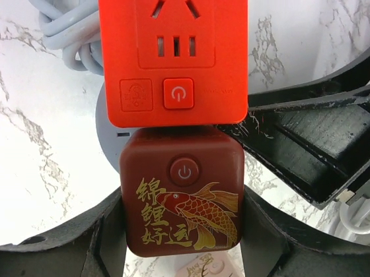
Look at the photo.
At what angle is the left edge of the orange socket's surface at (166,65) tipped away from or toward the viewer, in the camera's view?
Toward by 1°.
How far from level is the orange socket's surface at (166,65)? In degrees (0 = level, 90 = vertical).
6°.
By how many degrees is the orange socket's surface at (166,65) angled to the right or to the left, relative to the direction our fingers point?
Right by 8°.
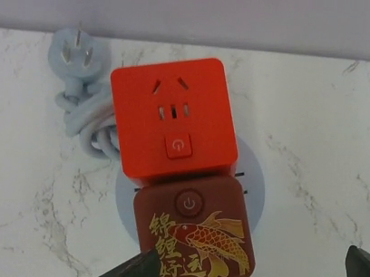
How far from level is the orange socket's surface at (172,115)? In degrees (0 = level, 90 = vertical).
3°.
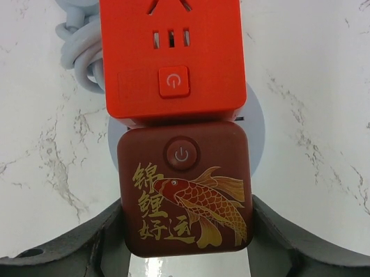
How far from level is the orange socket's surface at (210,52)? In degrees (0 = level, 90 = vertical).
3°.
